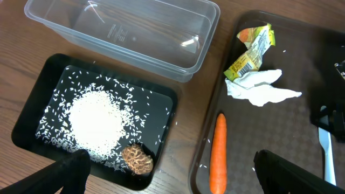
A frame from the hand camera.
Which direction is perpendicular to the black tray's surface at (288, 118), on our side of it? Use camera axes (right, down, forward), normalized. [-0.04, -0.19, -0.98]
